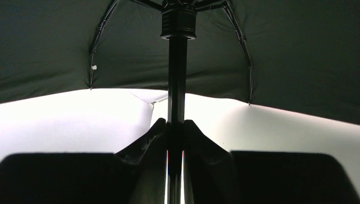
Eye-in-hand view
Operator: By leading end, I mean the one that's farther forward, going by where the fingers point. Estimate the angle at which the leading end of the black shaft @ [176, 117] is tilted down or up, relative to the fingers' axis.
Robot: up by 37°
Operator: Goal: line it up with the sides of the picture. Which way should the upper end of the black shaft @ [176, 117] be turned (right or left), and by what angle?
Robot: turn it left by 2°
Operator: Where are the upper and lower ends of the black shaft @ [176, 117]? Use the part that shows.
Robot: [179, 36] and [173, 203]
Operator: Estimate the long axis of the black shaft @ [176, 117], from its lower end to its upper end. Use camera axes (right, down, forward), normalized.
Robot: x=0.03, y=-1.00, z=0.04
